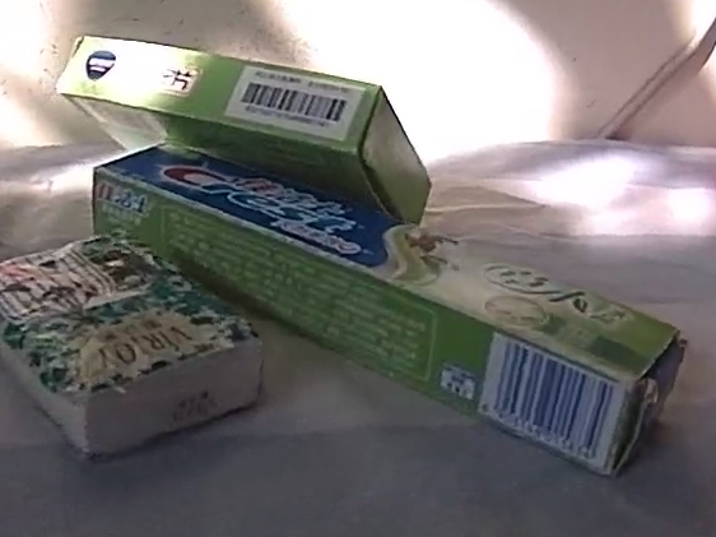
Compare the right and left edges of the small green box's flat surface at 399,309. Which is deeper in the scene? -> the left edge
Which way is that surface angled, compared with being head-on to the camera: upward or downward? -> downward
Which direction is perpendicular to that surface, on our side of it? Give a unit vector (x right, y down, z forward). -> [-0.56, 0.30, -0.77]
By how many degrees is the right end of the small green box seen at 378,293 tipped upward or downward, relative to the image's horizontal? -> downward by 23°
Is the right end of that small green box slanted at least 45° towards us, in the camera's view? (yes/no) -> no
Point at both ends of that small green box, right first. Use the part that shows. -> 658,418 and 93,175
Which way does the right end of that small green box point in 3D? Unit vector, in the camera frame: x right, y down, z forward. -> [0.81, 0.34, -0.47]
